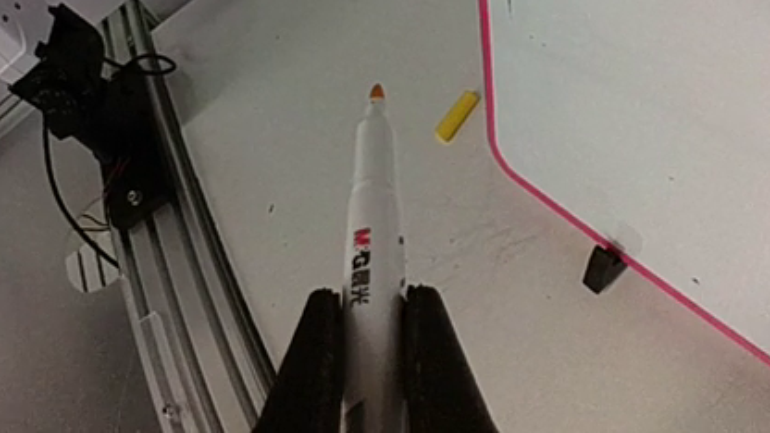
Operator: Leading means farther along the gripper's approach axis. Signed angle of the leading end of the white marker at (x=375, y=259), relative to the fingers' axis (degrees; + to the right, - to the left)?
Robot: 2
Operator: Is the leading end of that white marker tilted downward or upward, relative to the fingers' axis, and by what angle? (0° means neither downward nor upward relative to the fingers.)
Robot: 0°.
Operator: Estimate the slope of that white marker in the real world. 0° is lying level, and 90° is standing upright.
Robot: 18°.
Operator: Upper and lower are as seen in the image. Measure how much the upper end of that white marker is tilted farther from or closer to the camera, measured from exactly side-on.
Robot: Farther from the camera by 44°.
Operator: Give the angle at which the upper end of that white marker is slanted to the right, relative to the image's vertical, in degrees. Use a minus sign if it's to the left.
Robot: 2
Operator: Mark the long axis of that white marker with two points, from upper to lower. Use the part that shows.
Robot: (x=381, y=86) and (x=369, y=432)
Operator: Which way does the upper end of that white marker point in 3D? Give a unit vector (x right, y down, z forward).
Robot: (0.02, -0.72, 0.69)
